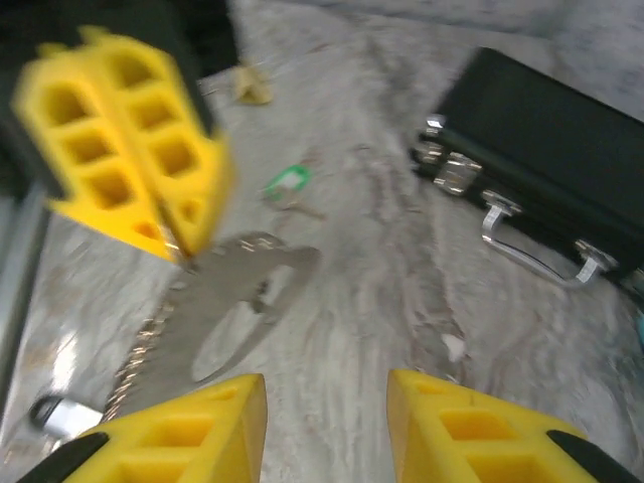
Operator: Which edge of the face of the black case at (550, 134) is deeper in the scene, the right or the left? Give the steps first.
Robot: Normal (right, down, forward): (0.19, -0.56, -0.81)
Result: Right.
